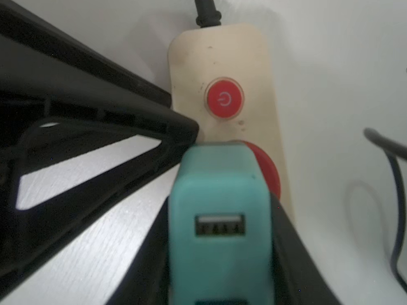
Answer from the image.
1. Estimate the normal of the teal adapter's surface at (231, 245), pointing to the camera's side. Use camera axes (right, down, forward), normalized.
[-0.03, 0.17, -0.99]
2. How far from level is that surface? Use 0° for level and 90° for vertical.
2 degrees.
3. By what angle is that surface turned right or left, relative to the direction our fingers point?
2 degrees right.
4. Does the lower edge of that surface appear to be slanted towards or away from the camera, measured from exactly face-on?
Away.
